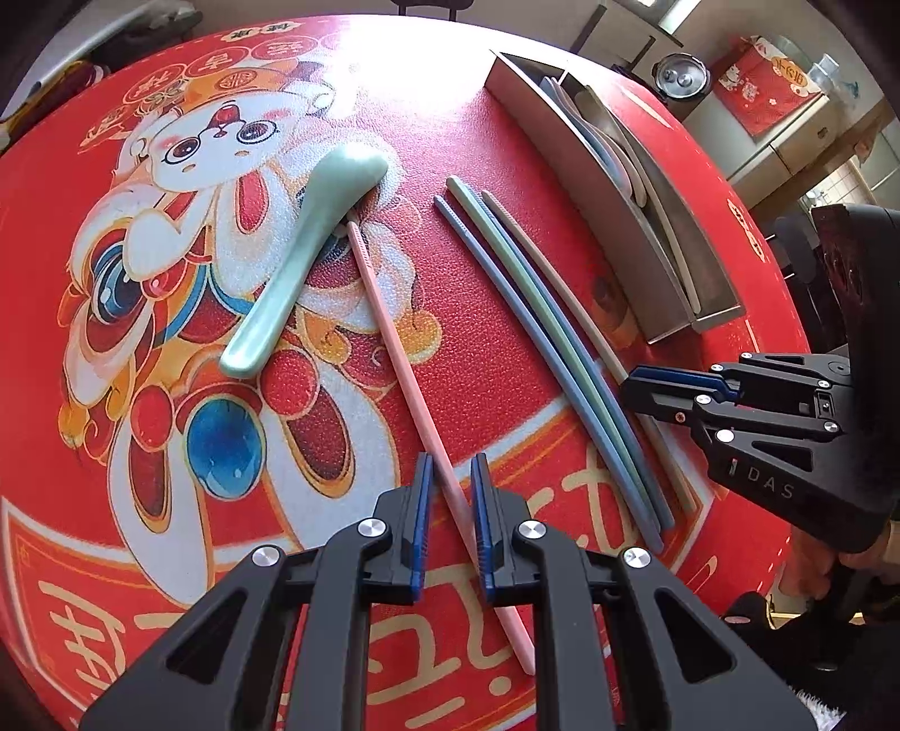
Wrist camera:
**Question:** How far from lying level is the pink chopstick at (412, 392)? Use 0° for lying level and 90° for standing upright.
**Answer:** 0 degrees

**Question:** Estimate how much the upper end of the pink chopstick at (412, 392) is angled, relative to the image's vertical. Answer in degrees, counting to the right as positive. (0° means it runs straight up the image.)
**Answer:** -22

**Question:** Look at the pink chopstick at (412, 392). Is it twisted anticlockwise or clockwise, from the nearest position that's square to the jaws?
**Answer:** anticlockwise

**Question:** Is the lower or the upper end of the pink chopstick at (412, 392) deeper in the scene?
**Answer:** upper

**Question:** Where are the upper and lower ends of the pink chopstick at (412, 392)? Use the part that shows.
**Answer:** (345, 213) and (486, 567)

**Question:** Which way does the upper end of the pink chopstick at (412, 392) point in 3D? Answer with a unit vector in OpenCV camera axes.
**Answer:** (-0.38, -0.90, 0.20)

